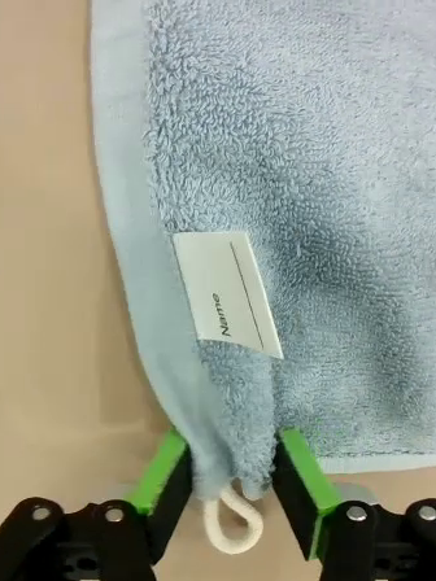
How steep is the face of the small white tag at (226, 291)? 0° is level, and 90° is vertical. 30°
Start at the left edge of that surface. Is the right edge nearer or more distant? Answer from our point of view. nearer
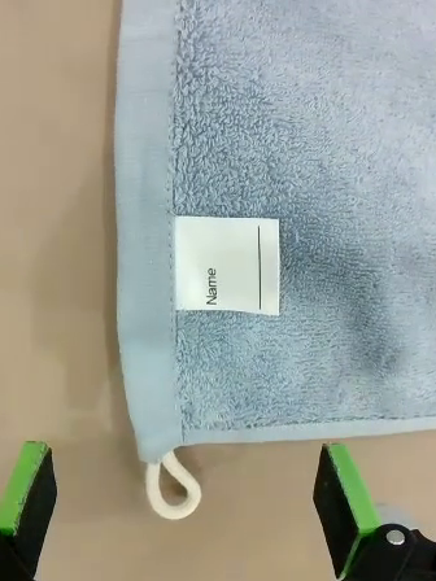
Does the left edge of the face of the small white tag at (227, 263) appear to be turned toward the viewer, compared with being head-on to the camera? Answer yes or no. yes
